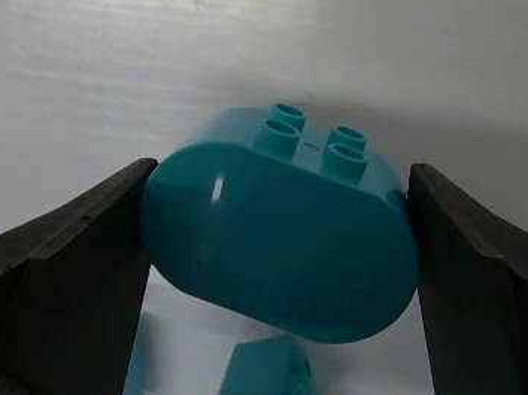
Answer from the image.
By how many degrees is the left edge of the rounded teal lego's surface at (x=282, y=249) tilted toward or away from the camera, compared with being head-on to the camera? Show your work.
Normal (right, down, forward): [-0.15, 0.43, -0.89]
Result: Away by 8°.
